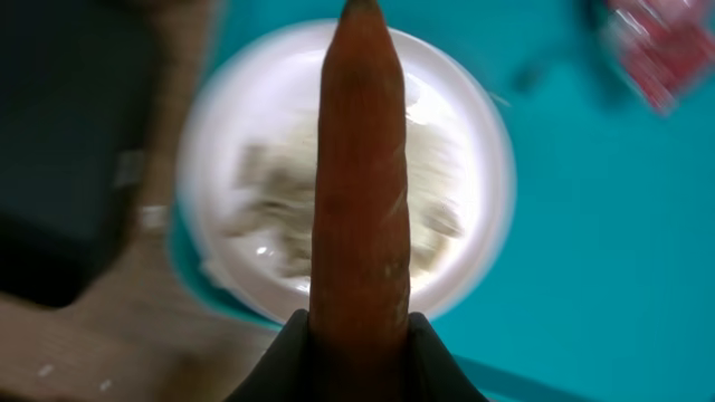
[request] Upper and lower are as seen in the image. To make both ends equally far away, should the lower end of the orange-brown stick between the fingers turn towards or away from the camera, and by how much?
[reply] turn it away from the camera by 6 deg
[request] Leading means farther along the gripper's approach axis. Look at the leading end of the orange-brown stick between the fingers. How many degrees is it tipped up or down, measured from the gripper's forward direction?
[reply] up by 60 deg
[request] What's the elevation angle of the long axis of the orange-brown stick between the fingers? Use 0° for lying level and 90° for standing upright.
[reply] 19 deg
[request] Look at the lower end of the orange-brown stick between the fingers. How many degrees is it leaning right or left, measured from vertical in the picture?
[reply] left by 1 deg
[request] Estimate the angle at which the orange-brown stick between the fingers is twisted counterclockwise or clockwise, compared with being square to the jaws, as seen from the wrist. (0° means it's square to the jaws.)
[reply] 0 deg
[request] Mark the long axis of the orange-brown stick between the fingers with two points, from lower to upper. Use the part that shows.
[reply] <358, 387> and <364, 0>
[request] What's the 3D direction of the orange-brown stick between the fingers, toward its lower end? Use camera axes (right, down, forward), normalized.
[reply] (-0.02, 1.00, -0.07)
